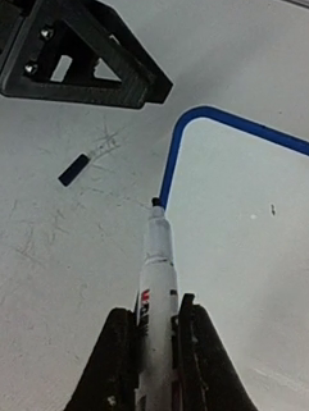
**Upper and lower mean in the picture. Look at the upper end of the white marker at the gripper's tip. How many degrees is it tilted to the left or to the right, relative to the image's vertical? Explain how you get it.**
Ends: upper <160, 200>; lower <156, 410>
Result: 1 degree right

